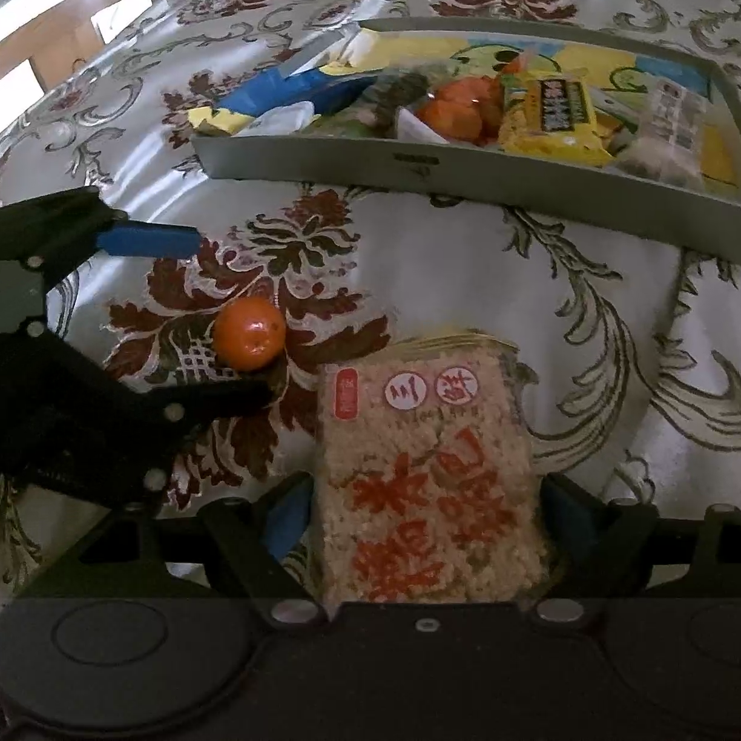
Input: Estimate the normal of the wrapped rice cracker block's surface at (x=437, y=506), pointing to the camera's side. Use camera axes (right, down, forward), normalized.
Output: x=-0.15, y=-0.60, z=-0.78
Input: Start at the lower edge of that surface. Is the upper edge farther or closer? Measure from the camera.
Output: Farther.
